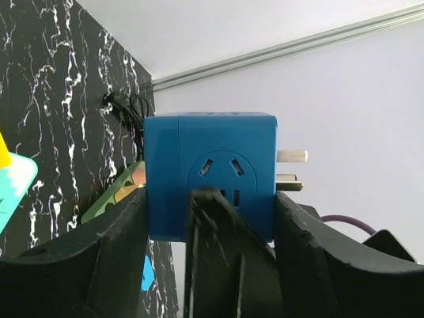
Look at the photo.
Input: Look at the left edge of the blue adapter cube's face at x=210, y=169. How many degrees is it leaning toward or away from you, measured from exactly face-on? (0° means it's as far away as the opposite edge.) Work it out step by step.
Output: Normal (right, down, forward): [-0.07, 0.25, -0.97]
Result: away by 5 degrees
